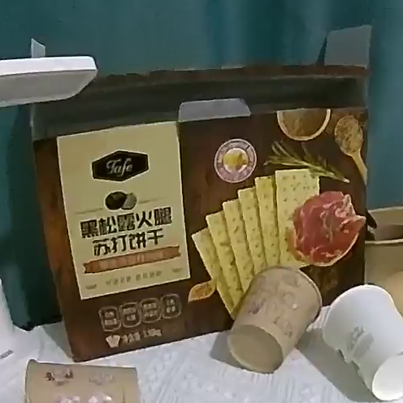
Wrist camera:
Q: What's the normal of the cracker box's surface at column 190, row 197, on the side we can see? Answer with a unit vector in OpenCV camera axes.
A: (0.22, 0.22, -0.95)
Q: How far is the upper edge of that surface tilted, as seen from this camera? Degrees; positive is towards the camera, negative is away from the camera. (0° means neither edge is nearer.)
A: 13
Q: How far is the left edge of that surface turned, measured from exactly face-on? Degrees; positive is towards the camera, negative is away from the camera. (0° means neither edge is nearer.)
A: 12
